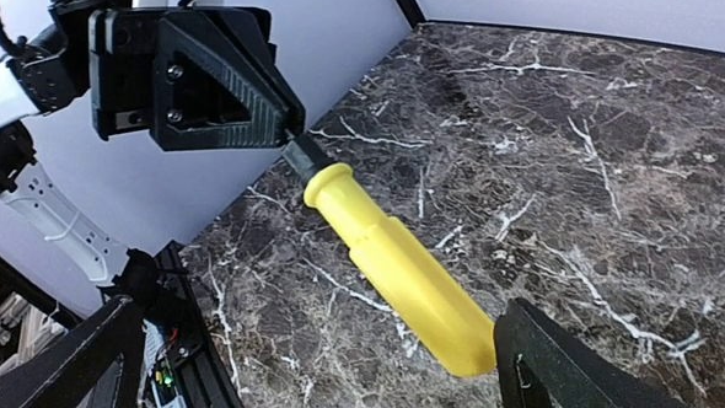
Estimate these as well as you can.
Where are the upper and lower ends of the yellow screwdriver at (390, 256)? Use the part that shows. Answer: (292, 140) and (491, 370)
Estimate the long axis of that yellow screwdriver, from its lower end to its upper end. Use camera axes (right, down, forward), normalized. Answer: (-0.62, -0.71, 0.33)
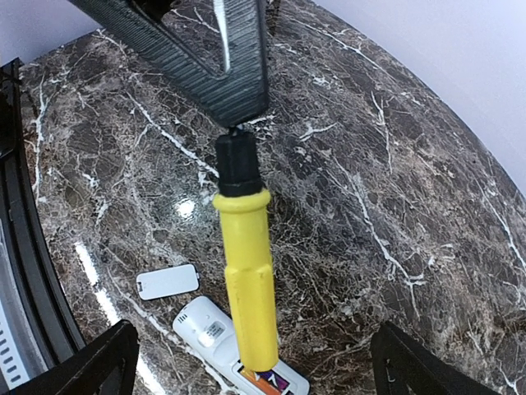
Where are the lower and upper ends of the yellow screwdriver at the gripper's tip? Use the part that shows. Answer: (260, 371) and (235, 128)
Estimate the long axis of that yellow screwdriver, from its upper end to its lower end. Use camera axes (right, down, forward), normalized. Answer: (0.08, 0.97, 0.24)
